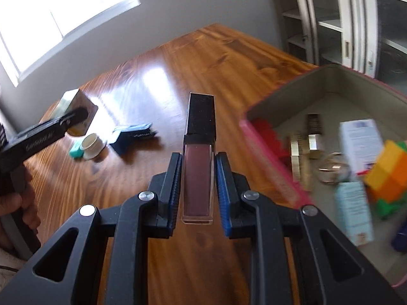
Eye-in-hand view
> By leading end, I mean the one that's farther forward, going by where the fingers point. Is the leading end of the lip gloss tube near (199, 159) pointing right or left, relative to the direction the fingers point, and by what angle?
4° right
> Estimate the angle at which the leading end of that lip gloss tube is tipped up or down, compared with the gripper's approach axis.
35° up
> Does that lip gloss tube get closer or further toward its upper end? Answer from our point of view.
Further
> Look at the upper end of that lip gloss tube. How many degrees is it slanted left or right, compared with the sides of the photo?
4° right
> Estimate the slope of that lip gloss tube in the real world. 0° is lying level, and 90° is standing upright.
12°
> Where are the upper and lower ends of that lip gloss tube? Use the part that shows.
(203, 93) and (194, 223)
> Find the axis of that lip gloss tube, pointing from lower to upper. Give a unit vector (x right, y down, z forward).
[0.04, -0.89, 0.46]
